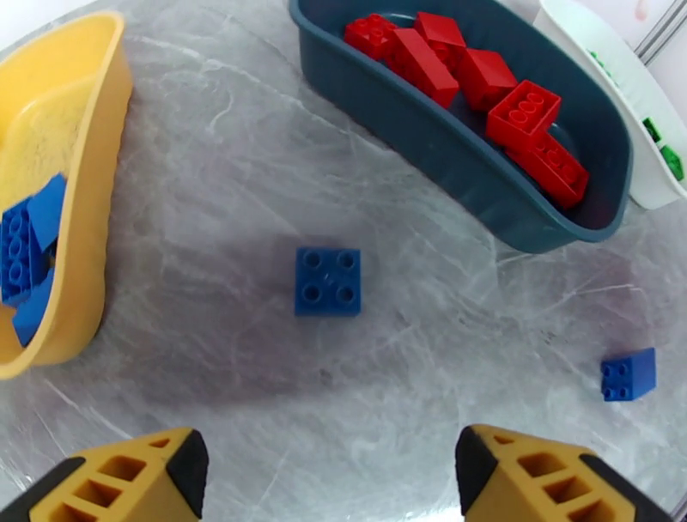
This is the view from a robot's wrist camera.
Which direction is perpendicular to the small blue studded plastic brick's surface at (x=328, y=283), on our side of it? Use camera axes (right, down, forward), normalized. [0.11, -0.24, -0.96]
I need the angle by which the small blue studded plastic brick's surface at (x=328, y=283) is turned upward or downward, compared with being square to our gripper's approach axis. Up by 40°
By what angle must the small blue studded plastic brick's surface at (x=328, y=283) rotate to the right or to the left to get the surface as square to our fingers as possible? Turn it left by 6°
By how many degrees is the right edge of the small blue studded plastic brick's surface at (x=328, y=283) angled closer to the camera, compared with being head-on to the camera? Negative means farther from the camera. -4
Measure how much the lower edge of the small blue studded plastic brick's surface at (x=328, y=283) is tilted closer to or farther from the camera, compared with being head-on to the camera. Closer by 11°
